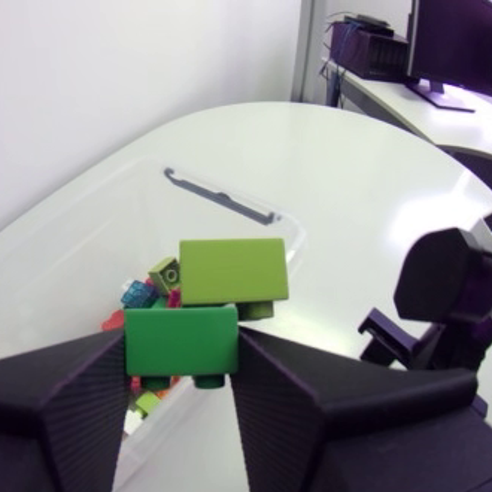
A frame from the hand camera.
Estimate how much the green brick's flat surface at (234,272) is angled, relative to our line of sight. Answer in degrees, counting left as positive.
-11
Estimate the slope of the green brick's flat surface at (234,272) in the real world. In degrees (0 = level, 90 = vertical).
33°
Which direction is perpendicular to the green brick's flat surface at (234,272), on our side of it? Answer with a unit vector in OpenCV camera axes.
x=0.21, y=-0.19, z=-0.96
